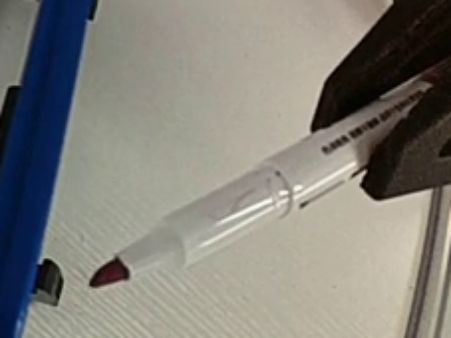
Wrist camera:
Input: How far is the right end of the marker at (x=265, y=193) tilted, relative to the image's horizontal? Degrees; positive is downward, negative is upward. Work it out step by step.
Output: Ends: right (x=433, y=88); left (x=91, y=287)
Result: -30
